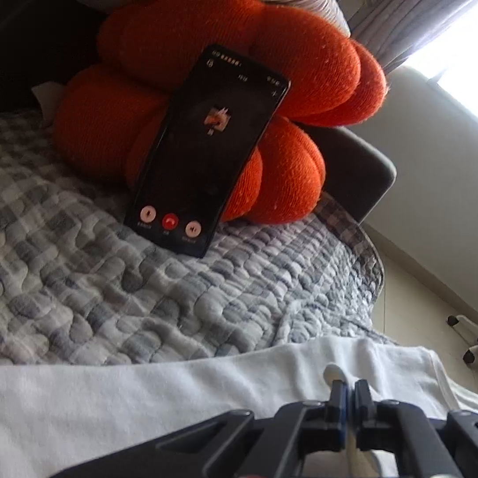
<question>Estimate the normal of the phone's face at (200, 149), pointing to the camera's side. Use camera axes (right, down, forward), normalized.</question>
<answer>x=0.16, y=0.31, z=-0.94</answer>
